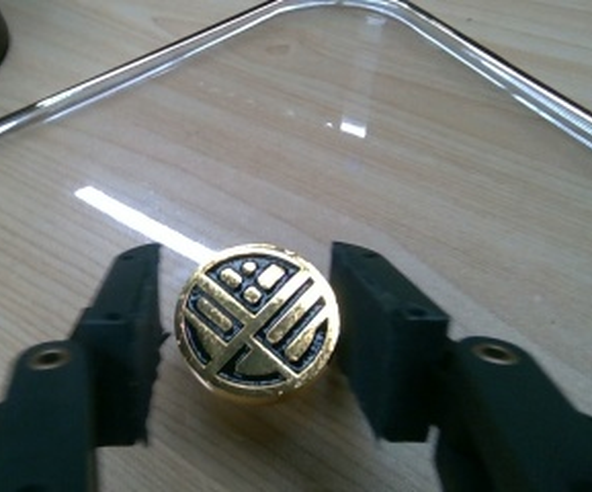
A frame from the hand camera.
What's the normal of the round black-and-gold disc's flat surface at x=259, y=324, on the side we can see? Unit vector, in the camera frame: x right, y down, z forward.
(0.01, -0.33, -0.94)
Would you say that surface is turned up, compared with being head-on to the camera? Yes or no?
yes
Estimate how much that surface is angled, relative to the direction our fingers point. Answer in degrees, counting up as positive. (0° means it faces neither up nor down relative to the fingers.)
37
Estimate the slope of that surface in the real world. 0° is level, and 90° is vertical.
13°
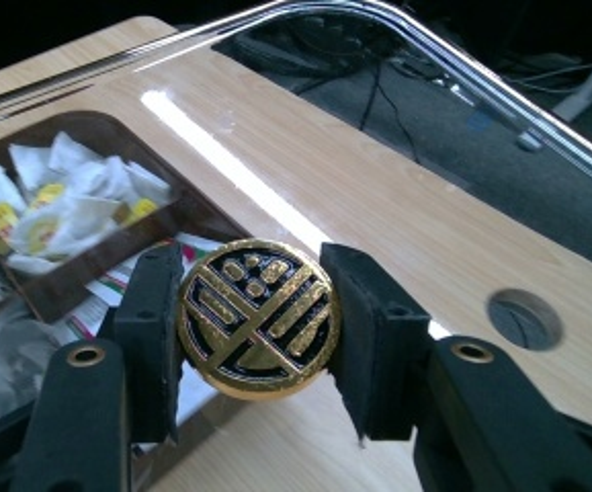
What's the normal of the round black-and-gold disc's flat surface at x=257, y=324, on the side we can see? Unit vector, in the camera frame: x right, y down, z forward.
(0.11, -0.46, -0.88)
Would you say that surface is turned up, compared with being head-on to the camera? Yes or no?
yes
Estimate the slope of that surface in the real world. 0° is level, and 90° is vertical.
11°
